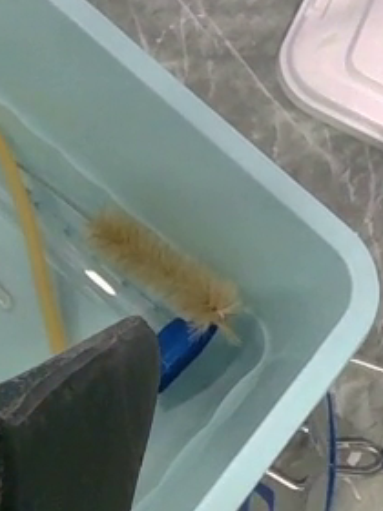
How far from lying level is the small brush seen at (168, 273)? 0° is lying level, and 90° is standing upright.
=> 19°
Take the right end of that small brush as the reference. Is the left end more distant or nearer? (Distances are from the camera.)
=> More distant
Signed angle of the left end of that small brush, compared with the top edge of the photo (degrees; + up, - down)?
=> 36
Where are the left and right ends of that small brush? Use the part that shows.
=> (92, 219) and (241, 326)
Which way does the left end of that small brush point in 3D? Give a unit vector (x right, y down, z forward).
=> x=-0.74, y=-0.54, z=0.40
